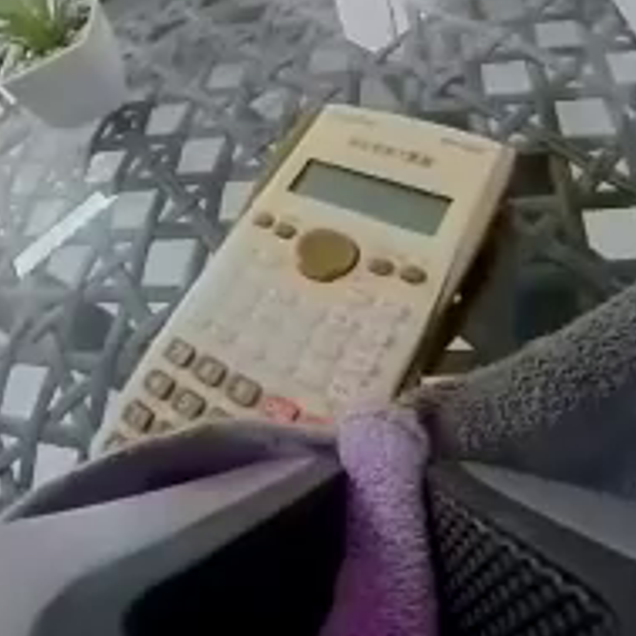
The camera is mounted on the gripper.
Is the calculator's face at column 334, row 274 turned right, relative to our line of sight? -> Nope.
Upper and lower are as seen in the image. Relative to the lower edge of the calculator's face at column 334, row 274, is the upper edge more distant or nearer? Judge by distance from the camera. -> More distant.
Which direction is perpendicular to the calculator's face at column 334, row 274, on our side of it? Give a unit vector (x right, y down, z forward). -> (-0.29, -0.35, -0.89)
